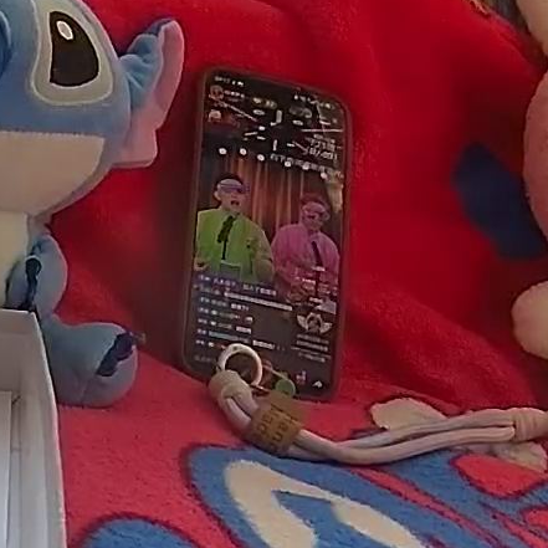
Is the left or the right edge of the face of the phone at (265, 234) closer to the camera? the left edge
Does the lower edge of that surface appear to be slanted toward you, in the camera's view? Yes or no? yes
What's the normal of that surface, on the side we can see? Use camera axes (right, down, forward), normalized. (0.28, -0.27, -0.92)
